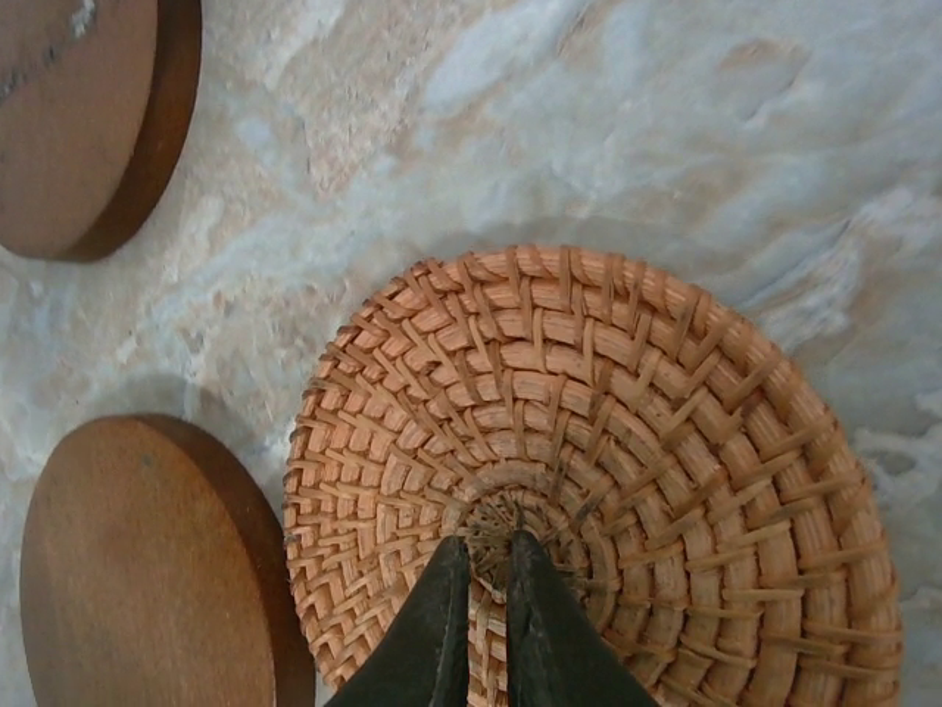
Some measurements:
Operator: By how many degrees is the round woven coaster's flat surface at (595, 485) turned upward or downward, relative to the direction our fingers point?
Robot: Up by 24 degrees.
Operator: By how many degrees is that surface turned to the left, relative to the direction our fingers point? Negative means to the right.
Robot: 32
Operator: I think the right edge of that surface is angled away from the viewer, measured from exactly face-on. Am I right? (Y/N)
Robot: N
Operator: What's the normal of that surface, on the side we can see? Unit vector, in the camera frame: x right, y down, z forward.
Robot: [-0.52, 0.03, -0.86]
